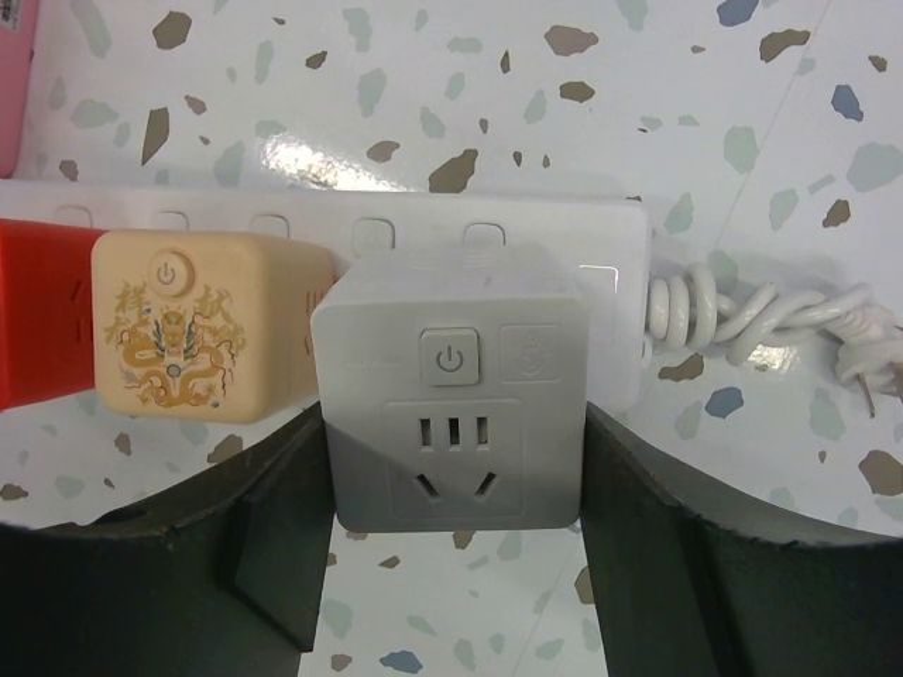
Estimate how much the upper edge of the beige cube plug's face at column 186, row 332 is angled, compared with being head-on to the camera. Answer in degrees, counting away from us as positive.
-6
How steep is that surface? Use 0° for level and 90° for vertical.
0°
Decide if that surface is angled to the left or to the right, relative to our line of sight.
left
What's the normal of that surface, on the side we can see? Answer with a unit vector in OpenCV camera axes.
[-0.12, 0.09, -0.99]
